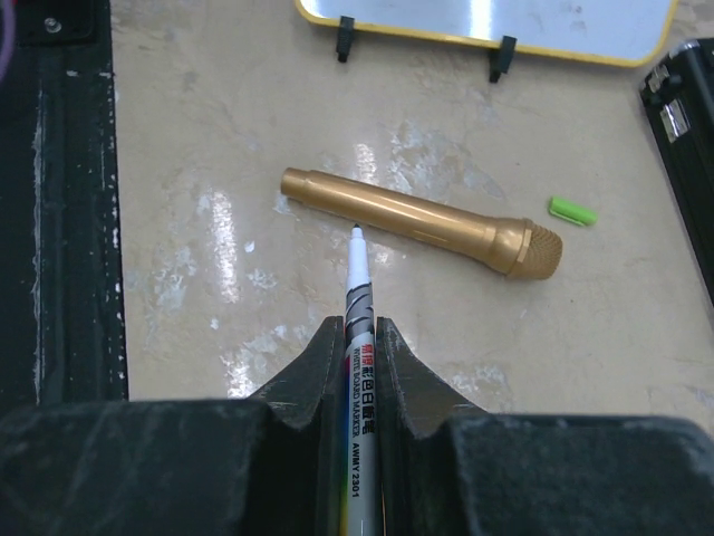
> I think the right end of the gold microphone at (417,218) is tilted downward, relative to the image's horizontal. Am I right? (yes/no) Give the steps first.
Ends: right (558,262); left (282,177)
Result: Yes.
